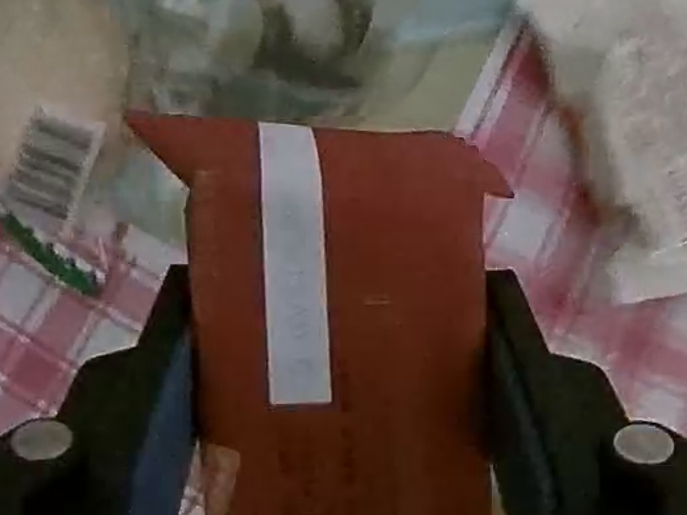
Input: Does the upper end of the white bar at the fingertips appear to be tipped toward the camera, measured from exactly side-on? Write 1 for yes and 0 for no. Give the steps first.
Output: Ends: upper (288,122); lower (300,405)
Axis, lower to upper (right, down, forward): x=-0.05, y=-0.99, z=0.16
Result: 0
